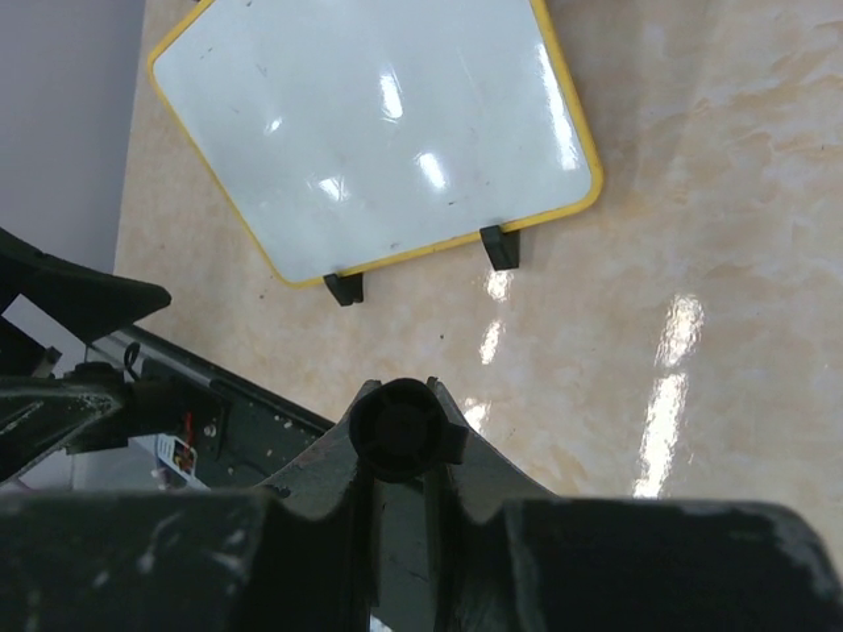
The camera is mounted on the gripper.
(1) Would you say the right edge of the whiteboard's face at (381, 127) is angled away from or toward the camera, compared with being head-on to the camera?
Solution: toward
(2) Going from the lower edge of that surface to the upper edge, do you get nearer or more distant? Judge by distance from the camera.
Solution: nearer
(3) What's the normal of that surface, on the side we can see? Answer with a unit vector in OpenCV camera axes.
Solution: [-0.45, 0.56, -0.70]
